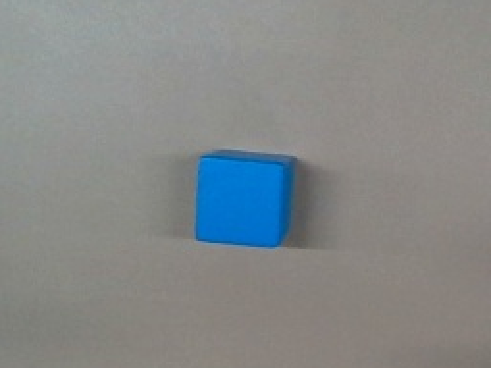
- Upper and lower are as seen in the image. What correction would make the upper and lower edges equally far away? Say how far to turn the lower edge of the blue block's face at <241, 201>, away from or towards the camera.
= Turn it 8 degrees towards the camera
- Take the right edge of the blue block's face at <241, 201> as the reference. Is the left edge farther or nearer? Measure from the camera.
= Farther
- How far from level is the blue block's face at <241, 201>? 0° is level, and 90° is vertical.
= 1 degree
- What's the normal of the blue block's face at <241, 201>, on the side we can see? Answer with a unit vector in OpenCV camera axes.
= (-0.17, 0.11, -0.98)
